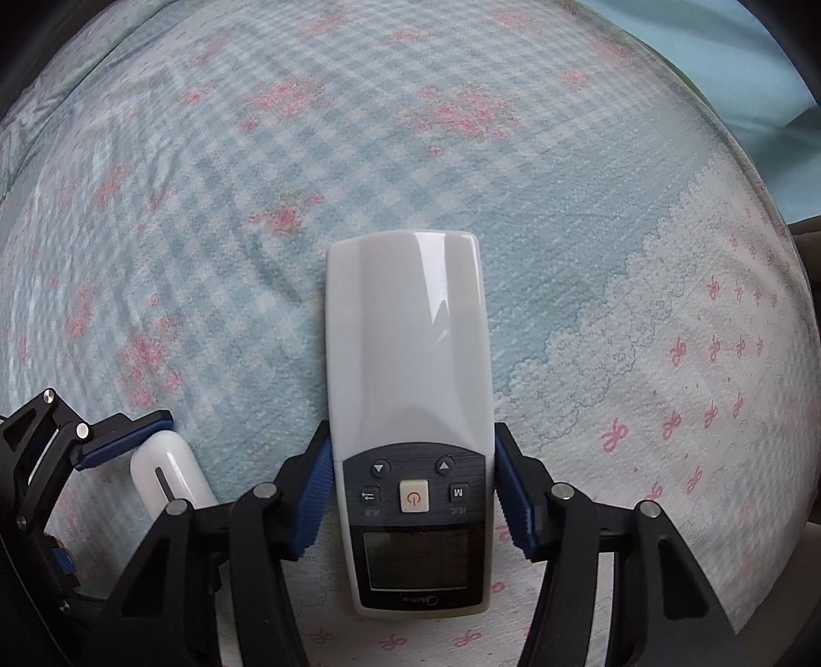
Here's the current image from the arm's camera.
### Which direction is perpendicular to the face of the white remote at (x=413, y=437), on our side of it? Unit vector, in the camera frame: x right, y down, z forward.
(-0.04, -0.16, -0.99)

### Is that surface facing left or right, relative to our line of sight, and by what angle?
2° left

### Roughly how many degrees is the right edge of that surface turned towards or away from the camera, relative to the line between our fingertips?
2° towards the camera

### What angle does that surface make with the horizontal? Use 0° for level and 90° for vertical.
3°

